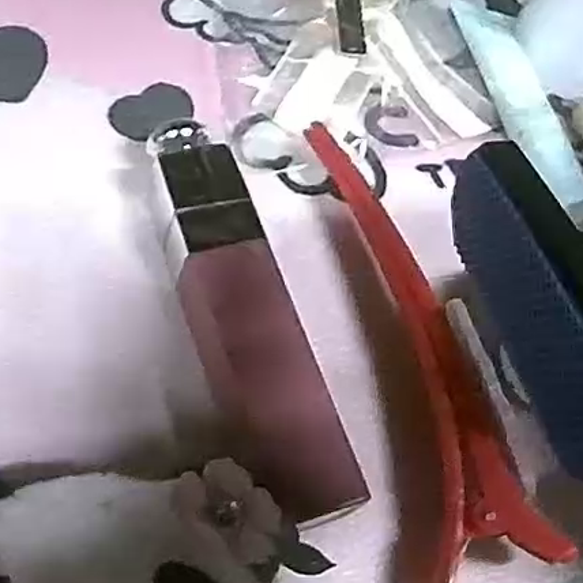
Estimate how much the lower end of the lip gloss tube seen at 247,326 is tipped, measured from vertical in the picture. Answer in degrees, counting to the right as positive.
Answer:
20
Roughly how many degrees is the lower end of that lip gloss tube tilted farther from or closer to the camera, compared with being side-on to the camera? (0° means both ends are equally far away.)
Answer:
21 degrees closer to the camera
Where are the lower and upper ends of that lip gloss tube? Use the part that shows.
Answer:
318,524 and 176,124
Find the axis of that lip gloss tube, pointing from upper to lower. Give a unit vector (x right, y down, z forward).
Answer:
(0.34, 0.87, -0.35)
